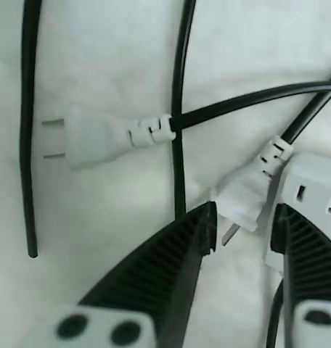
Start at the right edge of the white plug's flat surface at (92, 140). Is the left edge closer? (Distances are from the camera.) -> No.
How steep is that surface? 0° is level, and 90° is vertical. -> 4 degrees.
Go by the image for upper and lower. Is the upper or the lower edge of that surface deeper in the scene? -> Lower.
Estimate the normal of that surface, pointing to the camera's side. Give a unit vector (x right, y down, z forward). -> [-0.19, 0.37, -0.91]
